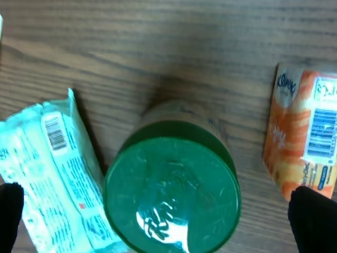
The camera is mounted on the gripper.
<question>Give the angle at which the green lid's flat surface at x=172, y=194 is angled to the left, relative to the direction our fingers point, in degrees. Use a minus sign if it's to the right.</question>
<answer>3</answer>
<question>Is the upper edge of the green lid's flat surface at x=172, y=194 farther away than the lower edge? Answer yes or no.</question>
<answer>no</answer>
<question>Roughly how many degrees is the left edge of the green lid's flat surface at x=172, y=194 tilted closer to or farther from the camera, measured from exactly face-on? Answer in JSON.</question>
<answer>{"direction": "none", "degrees": 0}</answer>
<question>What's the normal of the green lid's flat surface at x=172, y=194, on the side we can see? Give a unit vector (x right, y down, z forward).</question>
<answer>x=-0.02, y=0.25, z=-0.97</answer>
